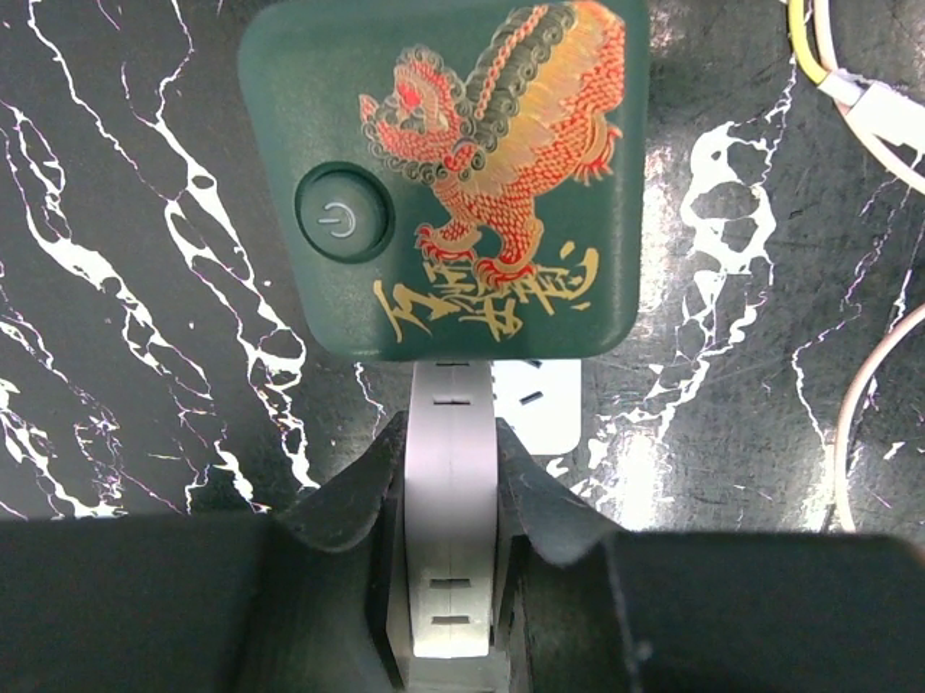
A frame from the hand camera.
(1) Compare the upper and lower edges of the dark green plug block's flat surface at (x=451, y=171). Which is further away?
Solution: Lower.
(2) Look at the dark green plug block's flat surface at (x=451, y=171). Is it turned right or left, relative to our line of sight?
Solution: Left.
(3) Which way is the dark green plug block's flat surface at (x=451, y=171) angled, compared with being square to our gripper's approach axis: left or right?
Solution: Left.
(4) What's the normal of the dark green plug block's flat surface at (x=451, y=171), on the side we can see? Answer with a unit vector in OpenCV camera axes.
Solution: x=-0.15, y=0.51, z=-0.85
